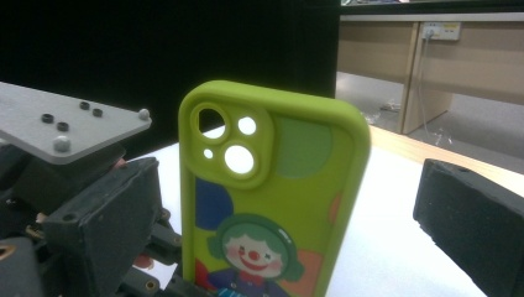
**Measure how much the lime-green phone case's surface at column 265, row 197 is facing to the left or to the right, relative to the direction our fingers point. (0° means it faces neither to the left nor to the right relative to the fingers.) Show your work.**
Normal (right, down, forward): x=-0.25, y=0.38, z=-0.89
Fingers: x=0.00, y=-0.31, z=0.95
Result: 15° left

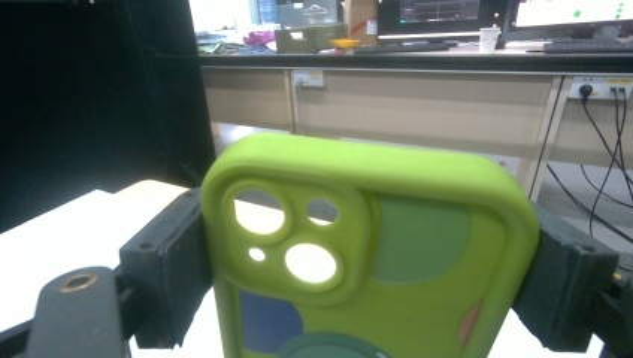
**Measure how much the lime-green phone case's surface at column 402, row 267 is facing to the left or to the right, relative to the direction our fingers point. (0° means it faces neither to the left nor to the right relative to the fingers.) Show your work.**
Normal (right, down, forward): x=-0.15, y=0.37, z=-0.92
Fingers: x=0.00, y=-0.31, z=0.95
Result: 9° left

